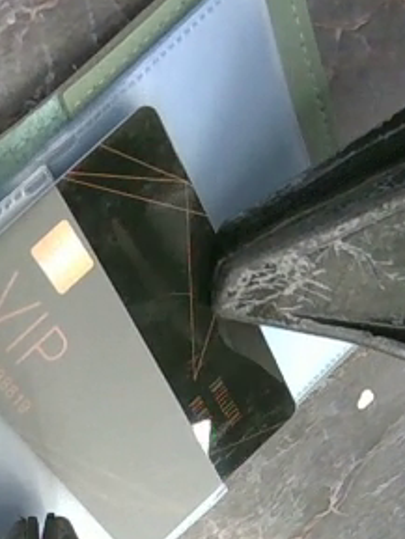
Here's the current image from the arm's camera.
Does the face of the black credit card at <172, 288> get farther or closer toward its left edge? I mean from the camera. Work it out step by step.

Normal (right, down, forward): [0.67, 0.12, -0.73]
Result: closer

